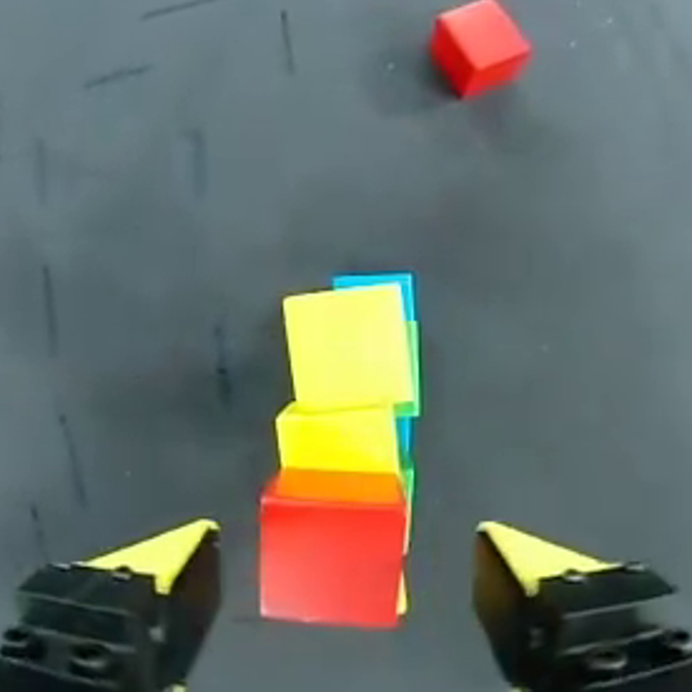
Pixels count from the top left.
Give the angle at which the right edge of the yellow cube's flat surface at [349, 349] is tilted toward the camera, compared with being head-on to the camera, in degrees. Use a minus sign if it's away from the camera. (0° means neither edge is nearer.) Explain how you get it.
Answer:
Normal (right, down, forward): (-0.02, 0.02, -1.00)
Result: 1
